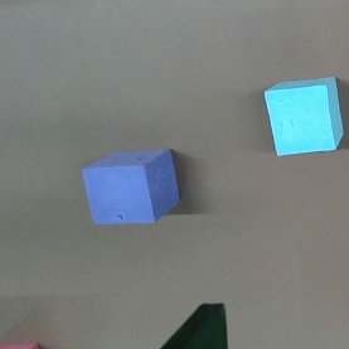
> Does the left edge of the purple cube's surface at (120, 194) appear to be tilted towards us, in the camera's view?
No
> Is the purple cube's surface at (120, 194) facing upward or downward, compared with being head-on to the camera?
Down
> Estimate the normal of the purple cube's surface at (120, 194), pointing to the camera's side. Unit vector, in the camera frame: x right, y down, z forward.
x=-0.39, y=0.33, z=-0.86
